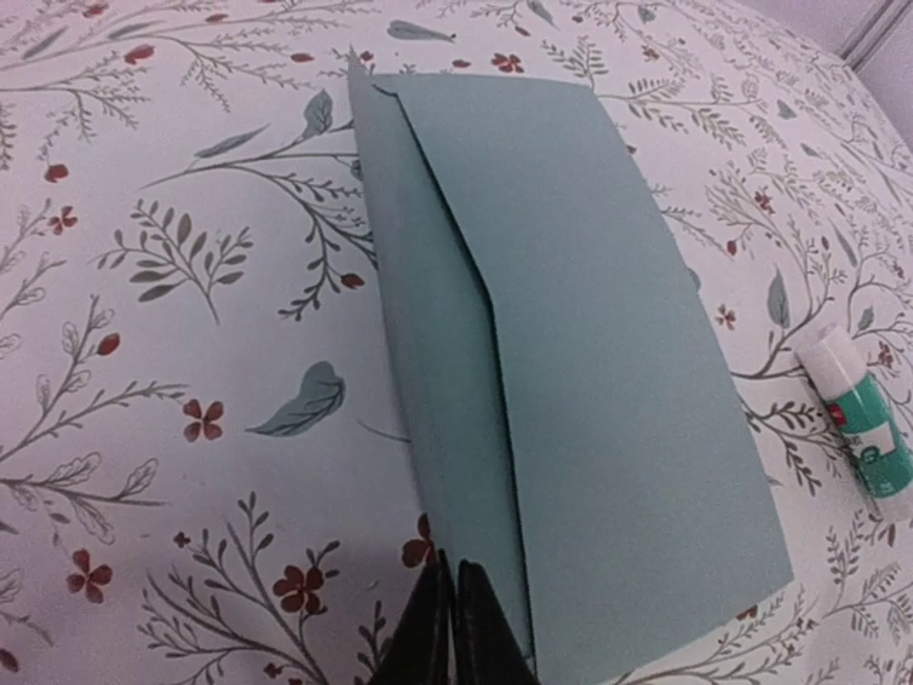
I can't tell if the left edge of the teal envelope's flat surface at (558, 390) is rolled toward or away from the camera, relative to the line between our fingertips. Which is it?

Toward the camera.

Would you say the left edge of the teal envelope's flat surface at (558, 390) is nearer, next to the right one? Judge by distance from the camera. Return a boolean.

True

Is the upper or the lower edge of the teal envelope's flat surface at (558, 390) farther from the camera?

The upper edge.

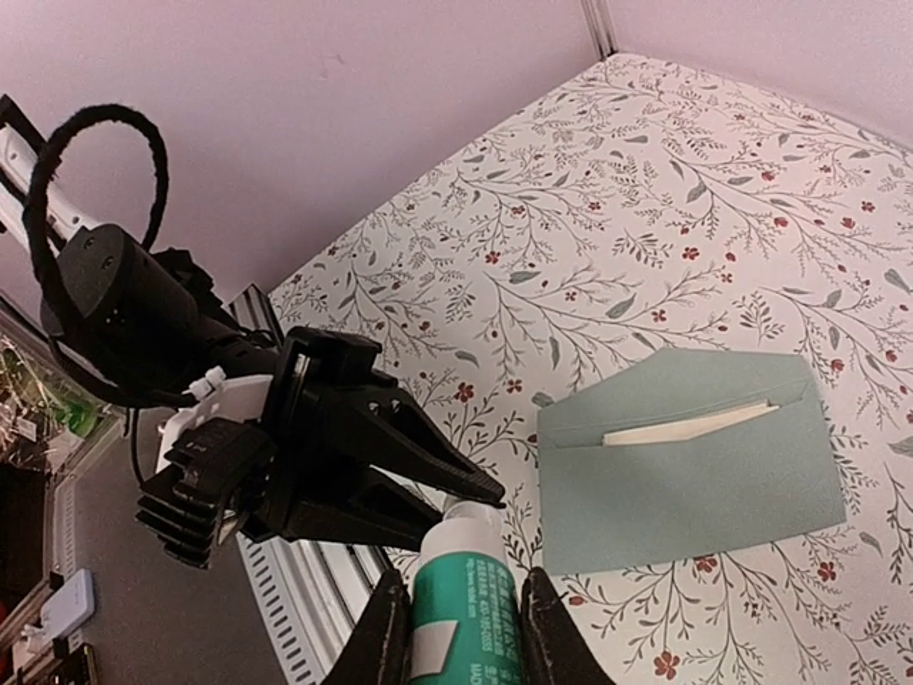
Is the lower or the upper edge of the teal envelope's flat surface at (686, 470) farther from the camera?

The upper edge.

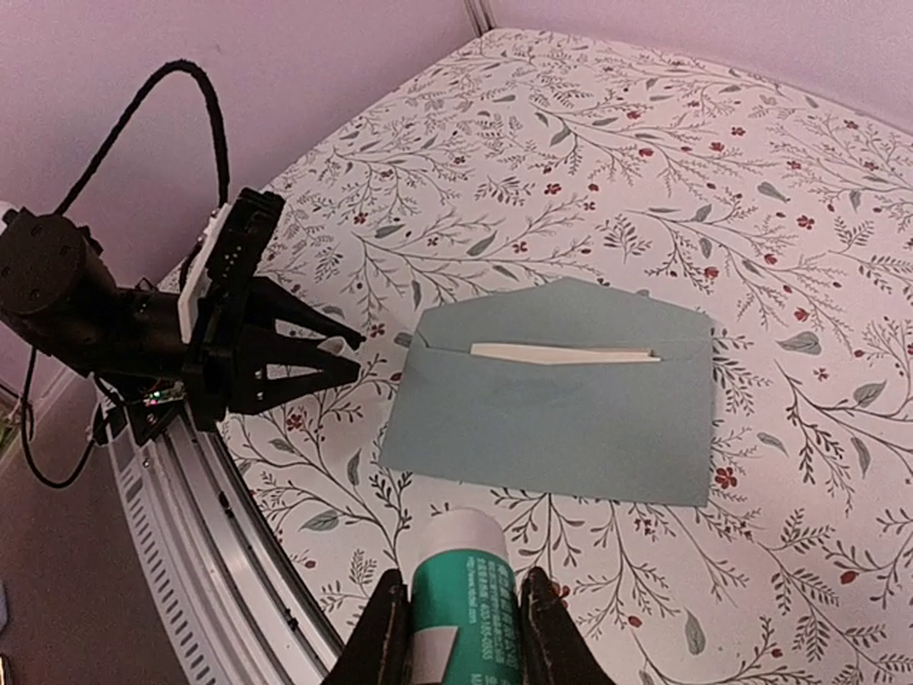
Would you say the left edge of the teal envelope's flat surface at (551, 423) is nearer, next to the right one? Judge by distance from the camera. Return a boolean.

False

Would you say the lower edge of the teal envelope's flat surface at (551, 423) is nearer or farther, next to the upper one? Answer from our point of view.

Nearer.

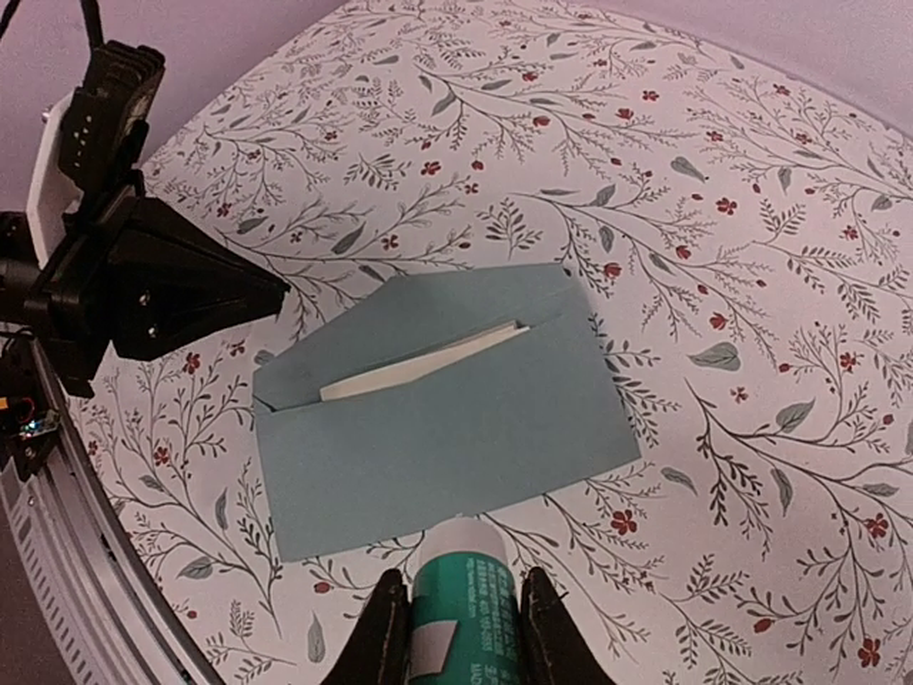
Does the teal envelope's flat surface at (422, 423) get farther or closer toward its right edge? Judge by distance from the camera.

Closer.

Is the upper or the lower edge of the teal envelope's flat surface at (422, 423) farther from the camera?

The upper edge.

